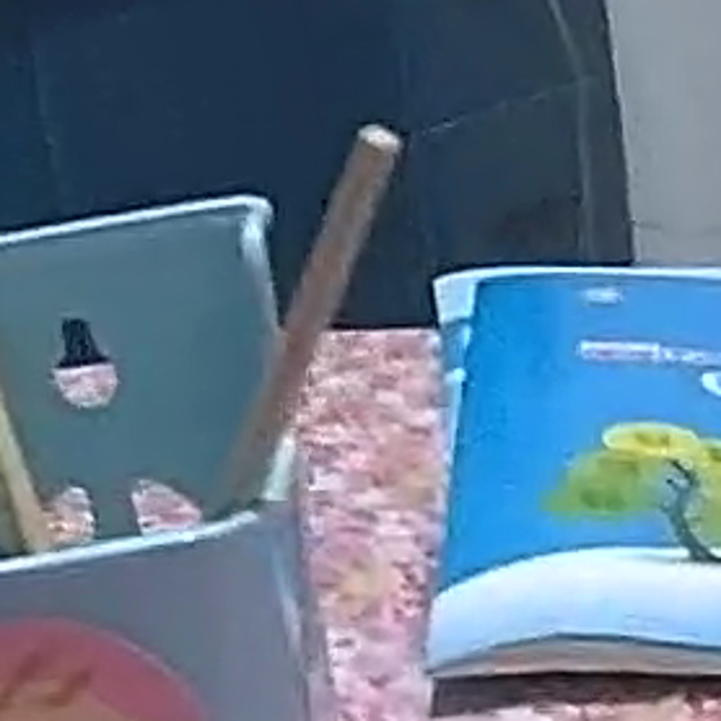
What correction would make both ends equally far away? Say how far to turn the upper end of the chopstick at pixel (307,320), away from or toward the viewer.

Turn it away from the viewer by 34°.

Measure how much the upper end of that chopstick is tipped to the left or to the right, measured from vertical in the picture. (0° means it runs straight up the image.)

Right by 22°.

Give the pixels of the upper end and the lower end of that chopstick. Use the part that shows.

(385,128) and (230,514)

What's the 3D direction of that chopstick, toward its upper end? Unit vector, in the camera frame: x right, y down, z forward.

(0.33, -0.76, -0.56)

